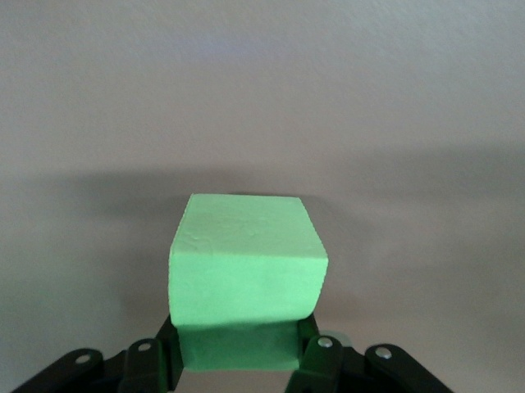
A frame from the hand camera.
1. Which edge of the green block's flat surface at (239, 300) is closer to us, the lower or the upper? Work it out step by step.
Normal (right, down, forward): (0.07, 0.36, -0.93)
Result: Upper.
